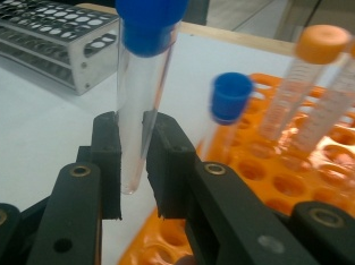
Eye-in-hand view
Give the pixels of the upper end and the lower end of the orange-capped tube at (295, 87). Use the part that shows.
(334, 26) and (264, 137)

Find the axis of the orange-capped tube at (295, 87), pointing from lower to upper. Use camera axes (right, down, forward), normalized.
x=0.06, y=-0.57, z=-0.82

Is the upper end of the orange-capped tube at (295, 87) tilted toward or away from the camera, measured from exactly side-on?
Toward

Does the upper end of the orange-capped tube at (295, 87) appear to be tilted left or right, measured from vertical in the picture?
Right

